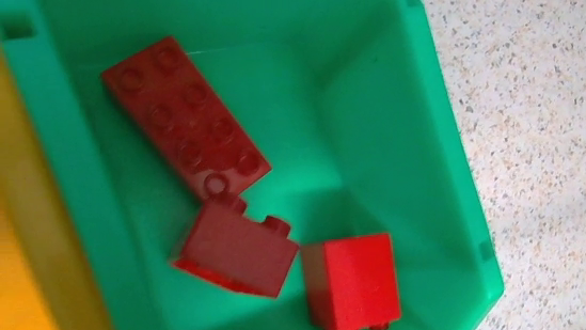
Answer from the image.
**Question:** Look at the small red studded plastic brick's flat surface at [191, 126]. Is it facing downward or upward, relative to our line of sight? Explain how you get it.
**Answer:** Normal (right, down, forward): (0.32, -0.22, -0.92)
Result: Up

